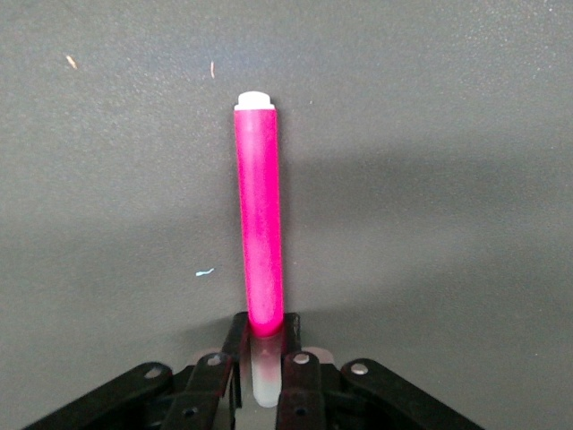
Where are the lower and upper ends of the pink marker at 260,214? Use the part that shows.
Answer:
267,336 and 253,91
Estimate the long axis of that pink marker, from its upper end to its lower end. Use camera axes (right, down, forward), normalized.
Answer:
[0.04, 0.97, 0.24]
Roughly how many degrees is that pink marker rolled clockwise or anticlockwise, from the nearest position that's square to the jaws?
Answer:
Anticlockwise by 1°.
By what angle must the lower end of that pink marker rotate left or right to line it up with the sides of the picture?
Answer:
Turn it left by 3°.
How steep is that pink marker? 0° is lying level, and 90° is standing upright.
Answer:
1°.
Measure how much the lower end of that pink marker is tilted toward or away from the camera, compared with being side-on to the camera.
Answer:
Away by 15°.
